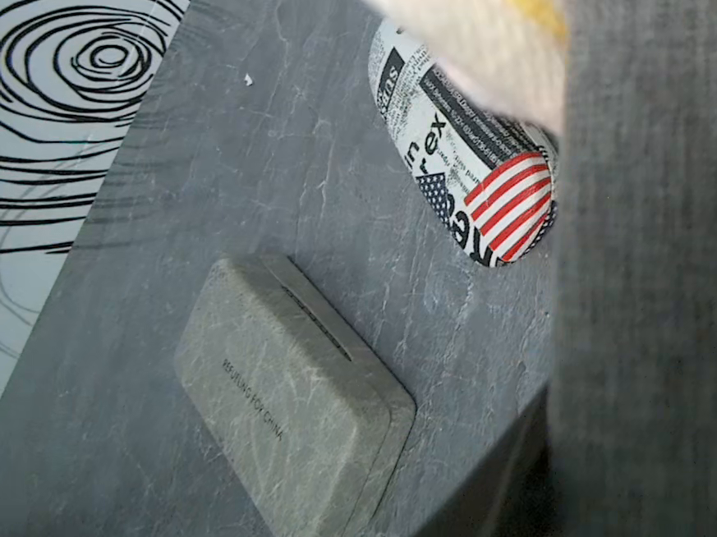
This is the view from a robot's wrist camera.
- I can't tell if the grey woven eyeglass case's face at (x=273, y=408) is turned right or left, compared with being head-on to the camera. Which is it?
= Left.
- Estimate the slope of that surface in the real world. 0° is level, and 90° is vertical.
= 1°.
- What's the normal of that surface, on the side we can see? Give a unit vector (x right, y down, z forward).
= x=-0.84, y=-0.01, z=-0.54
